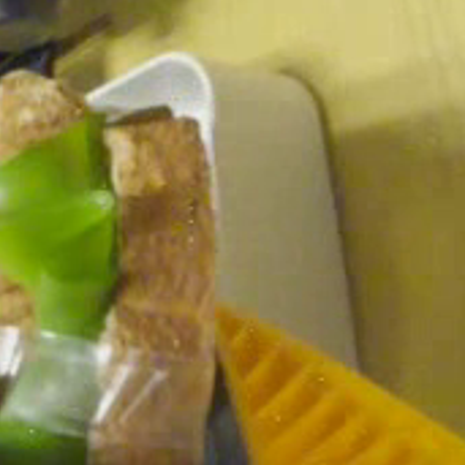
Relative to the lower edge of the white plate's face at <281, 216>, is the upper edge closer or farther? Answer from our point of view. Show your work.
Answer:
Normal (right, down, forward): x=0.70, y=-0.17, z=-0.70
Result: farther
